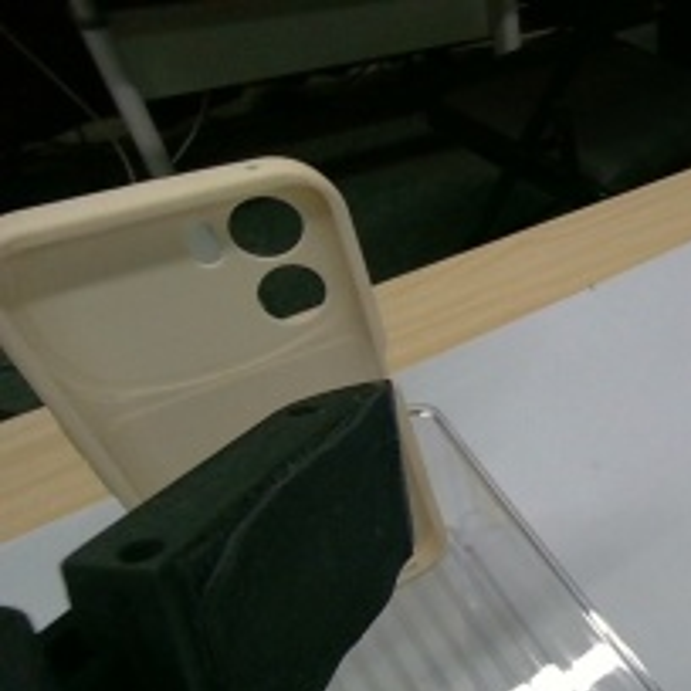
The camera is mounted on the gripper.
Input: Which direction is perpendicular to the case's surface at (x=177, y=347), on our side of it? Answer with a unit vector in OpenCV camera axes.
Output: x=0.35, y=0.41, z=-0.84
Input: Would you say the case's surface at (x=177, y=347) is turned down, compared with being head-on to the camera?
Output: Yes
